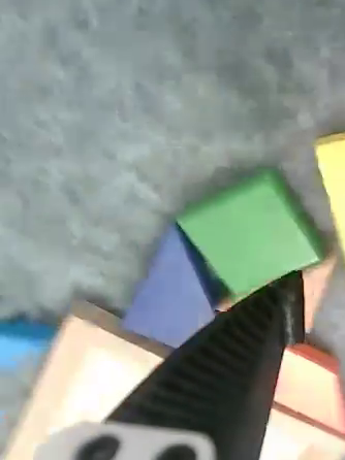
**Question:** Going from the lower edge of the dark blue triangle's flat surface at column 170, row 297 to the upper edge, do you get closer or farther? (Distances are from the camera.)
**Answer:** Closer.

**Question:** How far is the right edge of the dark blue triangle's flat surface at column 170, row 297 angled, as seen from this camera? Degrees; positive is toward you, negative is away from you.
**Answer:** 17

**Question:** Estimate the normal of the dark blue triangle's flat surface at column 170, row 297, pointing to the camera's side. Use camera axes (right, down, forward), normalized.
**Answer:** x=-0.25, y=0.47, z=-0.85

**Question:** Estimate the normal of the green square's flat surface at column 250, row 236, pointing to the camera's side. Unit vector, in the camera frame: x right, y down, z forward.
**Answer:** x=-0.27, y=0.44, z=-0.86

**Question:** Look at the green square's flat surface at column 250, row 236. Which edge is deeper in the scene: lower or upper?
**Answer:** Lower.

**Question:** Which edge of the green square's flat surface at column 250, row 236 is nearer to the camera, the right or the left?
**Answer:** Right.

